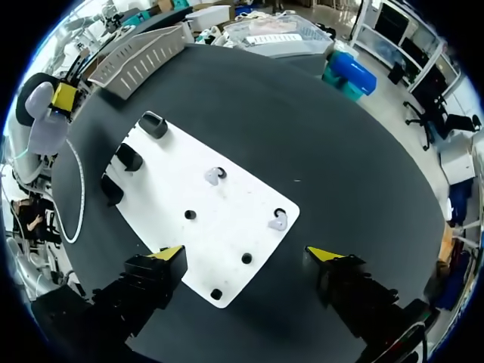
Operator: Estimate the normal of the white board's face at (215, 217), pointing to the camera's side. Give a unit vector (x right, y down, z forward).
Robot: x=-0.10, y=-0.25, z=-0.96
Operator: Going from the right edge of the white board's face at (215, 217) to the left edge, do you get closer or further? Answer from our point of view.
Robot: further
